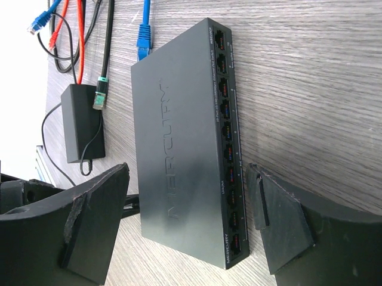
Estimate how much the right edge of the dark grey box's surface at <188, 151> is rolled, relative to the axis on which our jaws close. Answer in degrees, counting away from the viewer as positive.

-46

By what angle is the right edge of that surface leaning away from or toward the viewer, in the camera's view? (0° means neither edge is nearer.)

Toward by 47 degrees.

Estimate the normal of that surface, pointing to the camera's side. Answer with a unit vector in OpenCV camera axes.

[-0.73, 0.02, -0.69]

